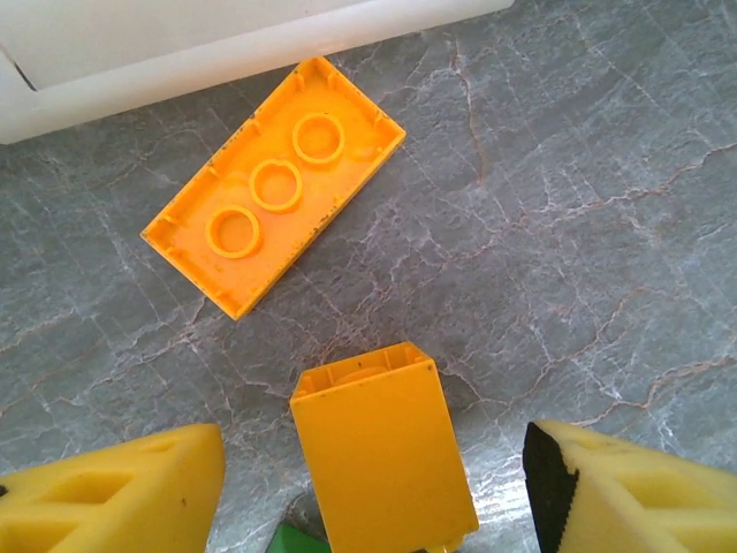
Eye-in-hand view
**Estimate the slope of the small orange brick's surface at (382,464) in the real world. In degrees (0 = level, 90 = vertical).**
2°

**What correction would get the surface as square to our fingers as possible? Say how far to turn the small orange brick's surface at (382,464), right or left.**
Turn it 6° left

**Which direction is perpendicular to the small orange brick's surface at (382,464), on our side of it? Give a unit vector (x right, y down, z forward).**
x=0.08, y=-0.04, z=-1.00

